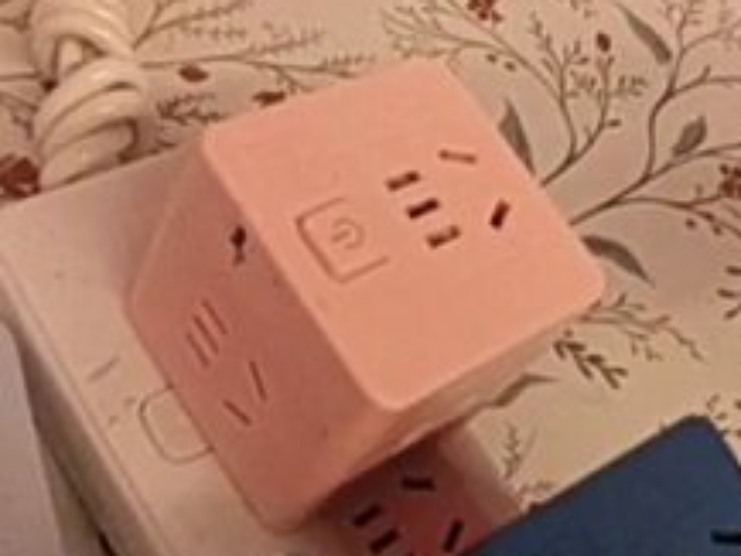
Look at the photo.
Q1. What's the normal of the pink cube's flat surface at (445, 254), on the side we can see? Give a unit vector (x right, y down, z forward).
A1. [0.38, -0.50, -0.78]

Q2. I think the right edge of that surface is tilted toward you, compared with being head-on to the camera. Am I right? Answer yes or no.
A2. No

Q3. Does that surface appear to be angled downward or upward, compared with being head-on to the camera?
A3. Upward

